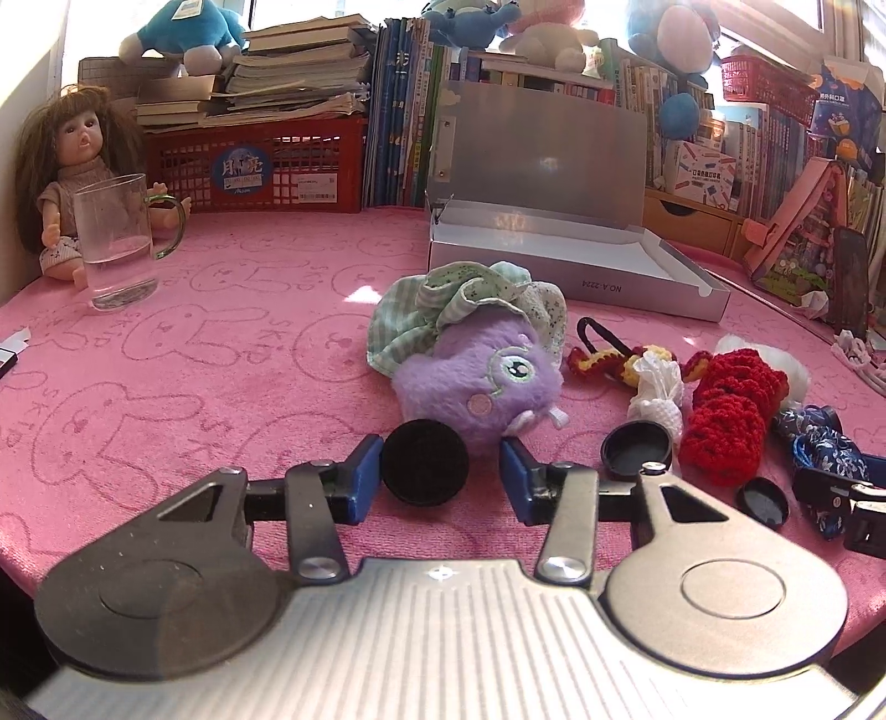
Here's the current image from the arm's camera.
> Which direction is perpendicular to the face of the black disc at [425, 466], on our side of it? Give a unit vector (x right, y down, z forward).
x=0.06, y=-0.03, z=-1.00
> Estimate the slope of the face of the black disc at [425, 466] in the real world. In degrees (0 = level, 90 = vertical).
56 degrees
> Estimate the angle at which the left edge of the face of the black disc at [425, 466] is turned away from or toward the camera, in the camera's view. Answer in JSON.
{"direction": "toward", "degrees": 1}
